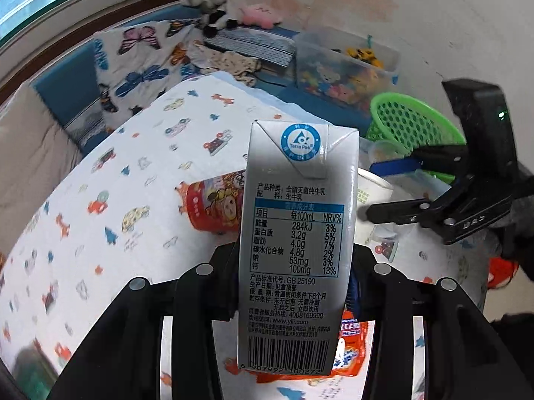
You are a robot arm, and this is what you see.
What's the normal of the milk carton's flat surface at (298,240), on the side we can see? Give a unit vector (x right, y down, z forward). (-0.13, -0.02, -0.99)
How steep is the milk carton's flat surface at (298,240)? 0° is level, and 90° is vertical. 31°
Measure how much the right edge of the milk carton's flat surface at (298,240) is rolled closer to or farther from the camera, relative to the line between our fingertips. 3° closer
